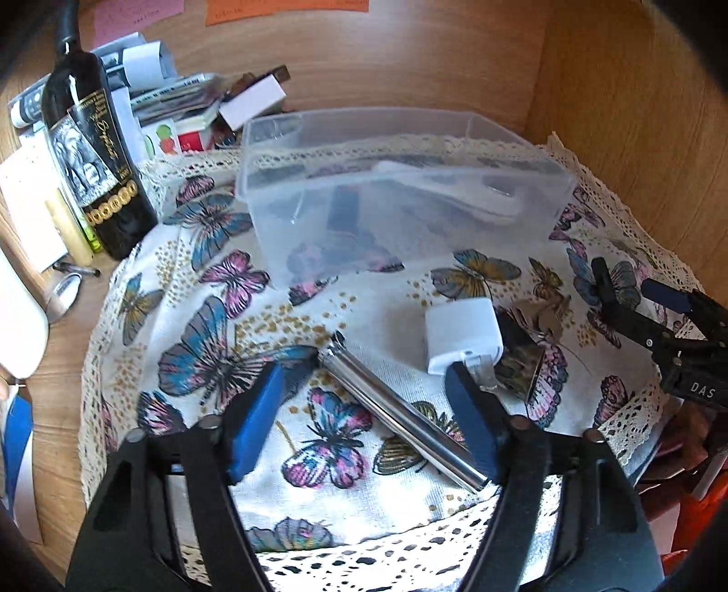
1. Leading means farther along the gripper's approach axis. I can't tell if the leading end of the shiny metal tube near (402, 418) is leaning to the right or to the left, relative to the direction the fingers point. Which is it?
Left.
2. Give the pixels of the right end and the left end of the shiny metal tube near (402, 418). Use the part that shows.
(485, 485) and (322, 345)
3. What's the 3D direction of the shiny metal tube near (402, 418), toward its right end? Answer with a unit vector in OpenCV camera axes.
[0.71, 0.56, -0.44]
